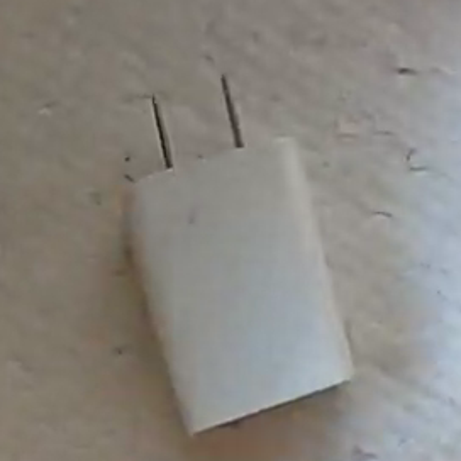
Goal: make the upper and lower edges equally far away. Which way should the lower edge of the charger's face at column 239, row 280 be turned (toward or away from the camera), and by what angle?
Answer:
turn it away from the camera by 4 degrees
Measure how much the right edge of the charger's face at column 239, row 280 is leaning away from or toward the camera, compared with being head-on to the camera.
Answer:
0 degrees
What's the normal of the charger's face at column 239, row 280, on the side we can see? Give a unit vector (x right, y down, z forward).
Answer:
x=-0.01, y=-0.12, z=-0.99
